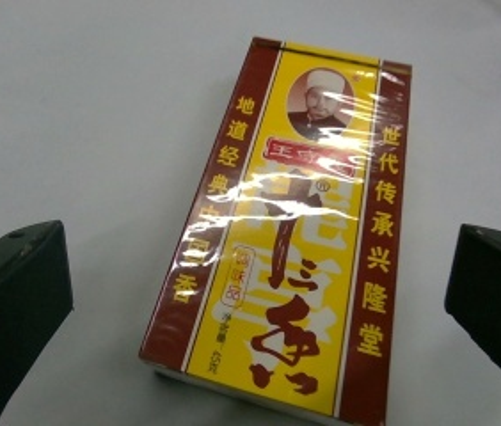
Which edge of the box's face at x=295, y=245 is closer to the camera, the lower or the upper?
lower
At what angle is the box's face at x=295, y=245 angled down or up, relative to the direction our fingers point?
up by 44 deg
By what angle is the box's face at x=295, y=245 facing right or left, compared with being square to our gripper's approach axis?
left by 1 deg
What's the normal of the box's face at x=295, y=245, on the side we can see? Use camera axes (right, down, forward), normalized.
[0.07, -0.45, -0.89]
